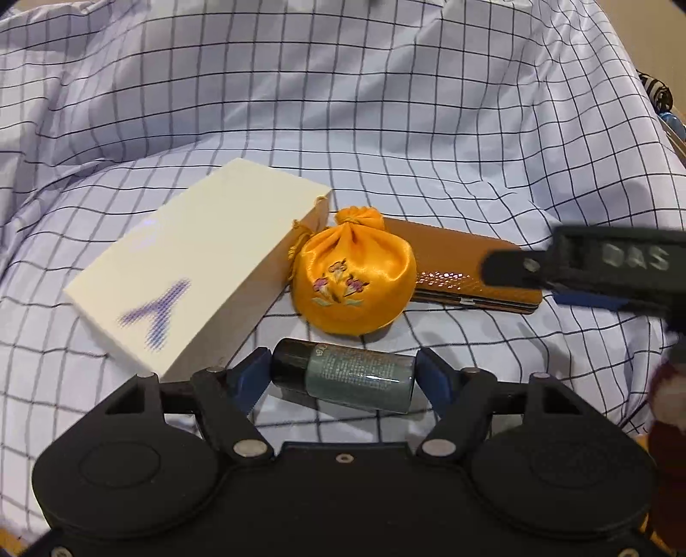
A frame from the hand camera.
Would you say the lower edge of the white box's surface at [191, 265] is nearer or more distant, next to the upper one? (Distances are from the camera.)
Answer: nearer
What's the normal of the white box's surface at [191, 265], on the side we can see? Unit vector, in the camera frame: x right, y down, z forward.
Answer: (0.16, -0.69, -0.71)
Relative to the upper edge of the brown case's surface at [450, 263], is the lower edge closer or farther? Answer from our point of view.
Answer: closer
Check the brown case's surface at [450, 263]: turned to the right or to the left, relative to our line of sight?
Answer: to the right
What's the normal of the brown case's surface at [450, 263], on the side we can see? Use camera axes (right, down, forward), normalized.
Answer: (0.10, -0.65, -0.75)
